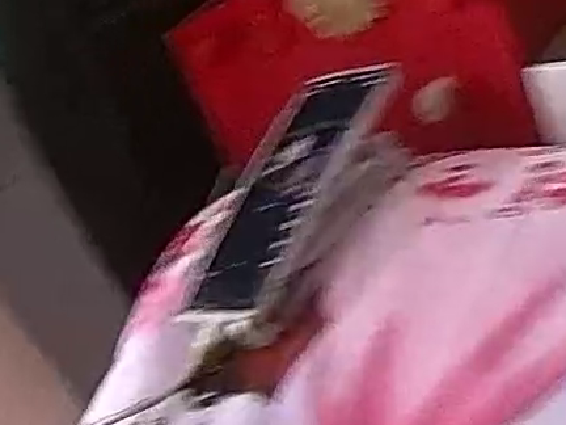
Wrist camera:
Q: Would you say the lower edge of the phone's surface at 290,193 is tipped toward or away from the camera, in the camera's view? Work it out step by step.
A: Normal (right, down, forward): x=-0.59, y=-0.60, z=-0.54
Result: toward the camera
